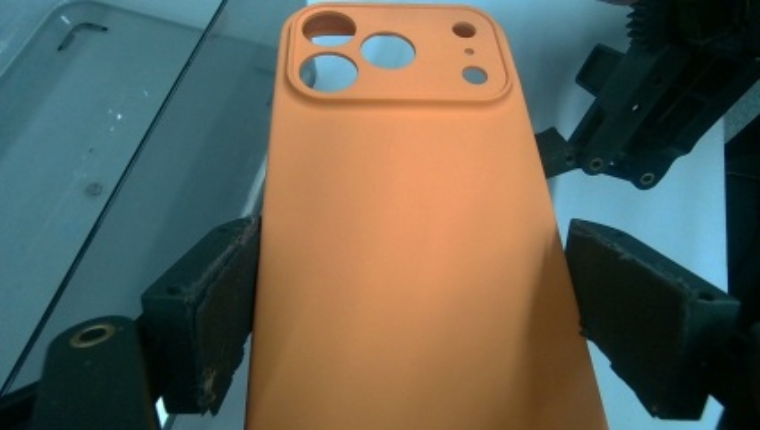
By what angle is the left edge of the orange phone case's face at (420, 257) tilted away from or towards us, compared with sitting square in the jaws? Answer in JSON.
{"direction": "towards", "degrees": 4}

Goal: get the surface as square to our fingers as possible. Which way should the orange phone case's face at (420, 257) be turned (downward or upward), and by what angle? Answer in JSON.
{"turn": "down", "degrees": 38}

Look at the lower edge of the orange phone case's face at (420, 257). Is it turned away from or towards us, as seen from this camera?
towards

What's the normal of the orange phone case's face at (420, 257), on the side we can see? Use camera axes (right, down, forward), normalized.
x=0.07, y=-0.35, z=-0.93

